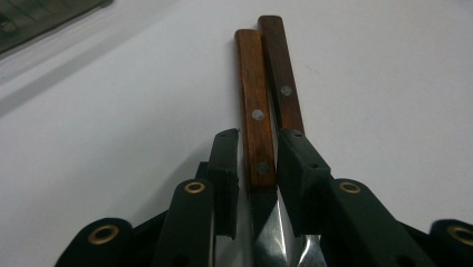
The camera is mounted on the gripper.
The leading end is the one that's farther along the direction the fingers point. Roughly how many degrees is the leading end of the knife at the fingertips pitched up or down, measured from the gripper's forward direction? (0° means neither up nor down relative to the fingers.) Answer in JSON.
{"direction": "up", "degrees": 47}
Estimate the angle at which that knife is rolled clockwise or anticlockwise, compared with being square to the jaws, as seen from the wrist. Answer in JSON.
{"direction": "anticlockwise", "degrees": 3}
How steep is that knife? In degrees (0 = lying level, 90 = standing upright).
2 degrees
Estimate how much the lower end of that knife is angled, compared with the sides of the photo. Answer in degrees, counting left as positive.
-5
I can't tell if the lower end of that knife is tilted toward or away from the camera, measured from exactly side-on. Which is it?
toward
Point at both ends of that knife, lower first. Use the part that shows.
x=268, y=266 and x=249, y=29
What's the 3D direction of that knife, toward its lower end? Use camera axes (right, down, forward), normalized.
[0.04, 0.91, -0.41]
